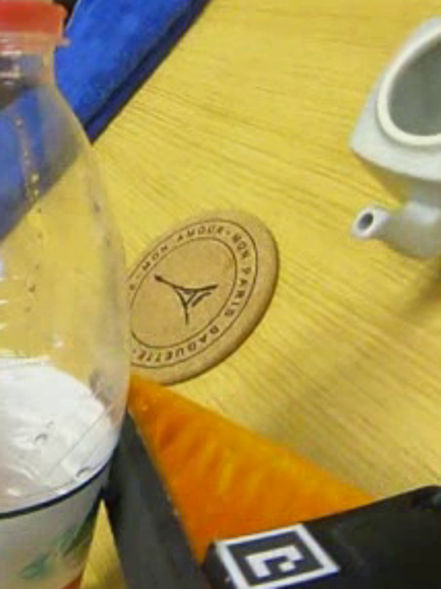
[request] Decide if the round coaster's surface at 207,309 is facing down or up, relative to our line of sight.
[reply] up
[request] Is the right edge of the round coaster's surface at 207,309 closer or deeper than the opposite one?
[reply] closer
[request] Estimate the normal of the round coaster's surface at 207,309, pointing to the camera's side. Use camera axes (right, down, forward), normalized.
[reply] x=-0.57, y=-0.48, z=-0.66
